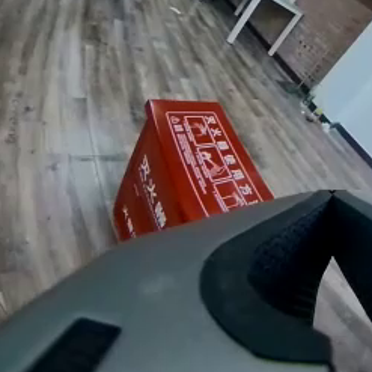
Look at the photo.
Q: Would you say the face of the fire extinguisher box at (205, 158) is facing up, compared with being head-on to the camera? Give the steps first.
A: Normal (right, down, forward): [0.23, -0.48, -0.85]
Result: yes
